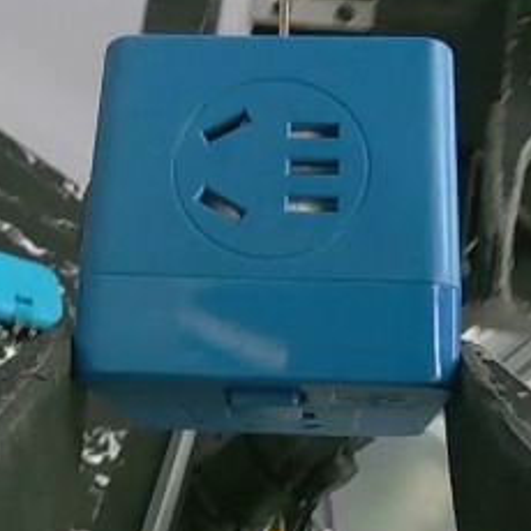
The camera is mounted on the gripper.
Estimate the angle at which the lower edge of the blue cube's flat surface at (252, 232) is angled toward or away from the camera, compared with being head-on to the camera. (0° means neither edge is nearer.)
18° toward
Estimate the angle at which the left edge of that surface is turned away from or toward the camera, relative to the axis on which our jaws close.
4° away
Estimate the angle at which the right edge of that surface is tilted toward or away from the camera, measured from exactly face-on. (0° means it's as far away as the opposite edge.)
5° toward
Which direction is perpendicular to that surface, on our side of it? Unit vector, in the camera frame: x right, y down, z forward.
[-0.08, -0.28, -0.96]
